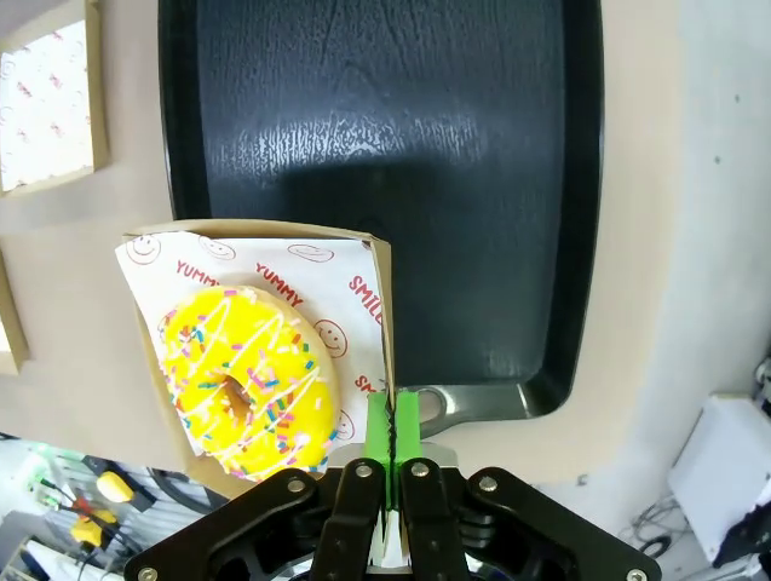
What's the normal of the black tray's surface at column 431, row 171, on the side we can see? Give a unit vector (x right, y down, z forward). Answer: (-0.04, 0.37, -0.93)
